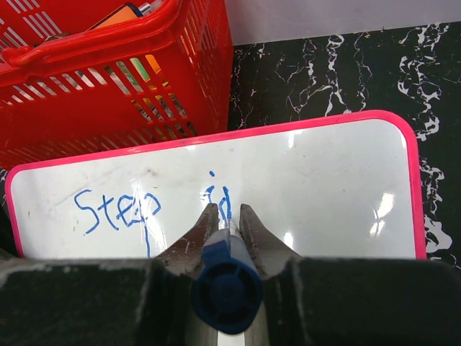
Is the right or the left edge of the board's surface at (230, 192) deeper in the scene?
the left edge

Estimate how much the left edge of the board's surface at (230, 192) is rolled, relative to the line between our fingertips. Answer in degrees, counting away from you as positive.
16

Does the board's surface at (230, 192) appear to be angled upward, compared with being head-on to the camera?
no

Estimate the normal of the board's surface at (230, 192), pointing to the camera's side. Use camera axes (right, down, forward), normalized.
(-0.28, 0.09, -0.96)

